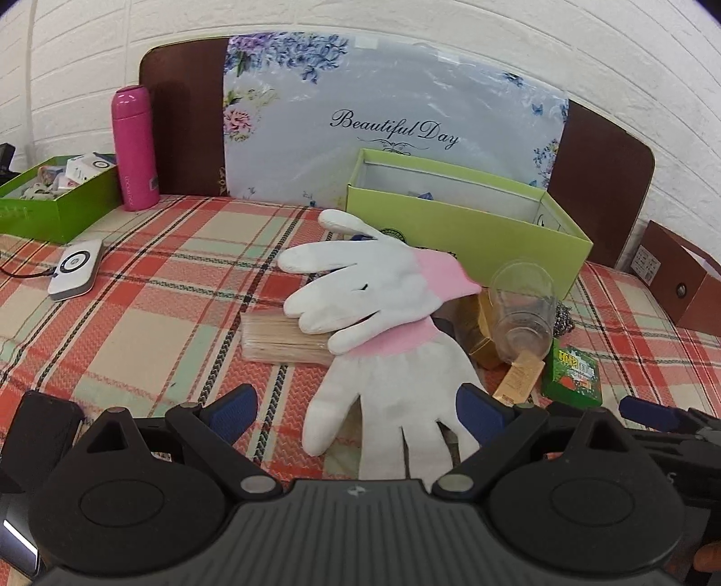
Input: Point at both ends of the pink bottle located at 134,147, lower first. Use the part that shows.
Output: 142,209 and 130,85
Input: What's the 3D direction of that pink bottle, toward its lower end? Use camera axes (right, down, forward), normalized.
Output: [-0.14, 0.77, 0.62]
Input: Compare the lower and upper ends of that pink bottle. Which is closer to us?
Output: The upper end
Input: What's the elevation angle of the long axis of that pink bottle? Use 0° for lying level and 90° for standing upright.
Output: 90 degrees
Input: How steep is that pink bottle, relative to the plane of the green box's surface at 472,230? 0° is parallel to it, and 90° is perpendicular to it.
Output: 2 degrees
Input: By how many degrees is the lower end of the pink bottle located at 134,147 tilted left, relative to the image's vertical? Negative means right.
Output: -6
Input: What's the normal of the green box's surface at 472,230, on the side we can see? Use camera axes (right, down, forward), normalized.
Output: [-0.10, 0.64, -0.77]
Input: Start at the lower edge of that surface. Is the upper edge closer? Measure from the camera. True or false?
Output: True
